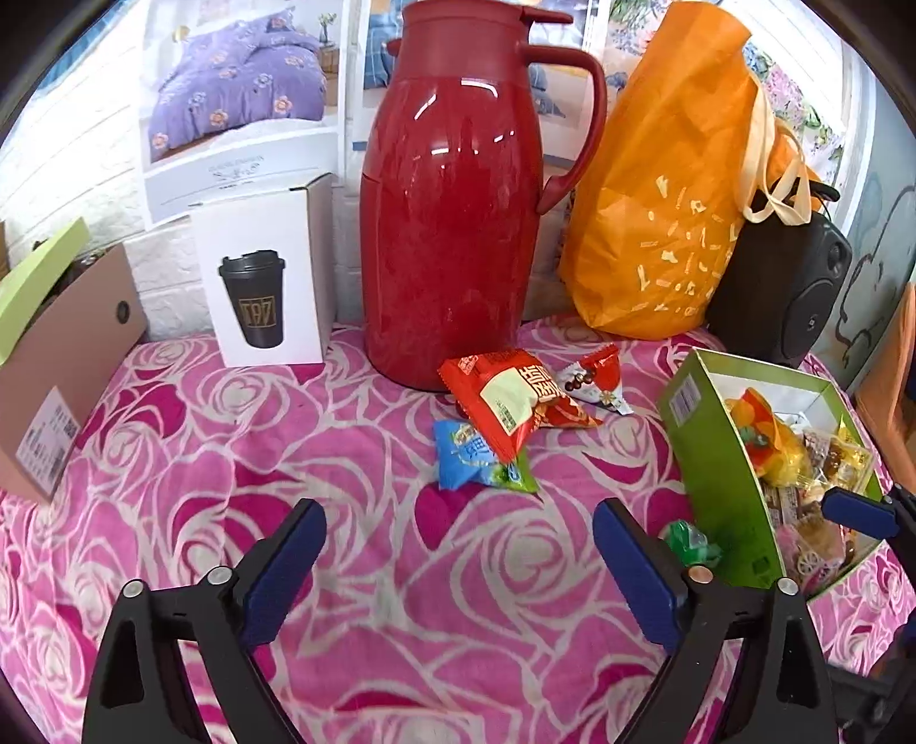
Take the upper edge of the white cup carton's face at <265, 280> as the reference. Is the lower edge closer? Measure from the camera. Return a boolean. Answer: false
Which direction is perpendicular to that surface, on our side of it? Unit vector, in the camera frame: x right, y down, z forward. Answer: (0.16, 0.63, -0.76)
